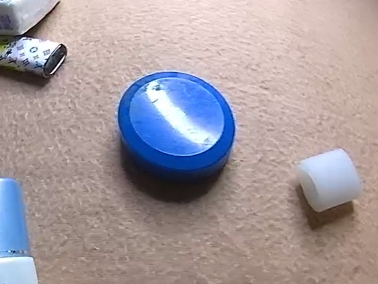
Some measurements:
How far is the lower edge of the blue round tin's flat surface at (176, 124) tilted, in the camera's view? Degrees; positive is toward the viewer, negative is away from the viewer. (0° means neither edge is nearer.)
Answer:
34
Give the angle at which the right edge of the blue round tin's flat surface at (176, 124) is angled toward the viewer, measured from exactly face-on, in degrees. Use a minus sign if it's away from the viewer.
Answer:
-2
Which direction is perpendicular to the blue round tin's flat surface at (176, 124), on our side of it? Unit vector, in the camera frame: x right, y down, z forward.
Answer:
[0.08, -0.51, -0.85]
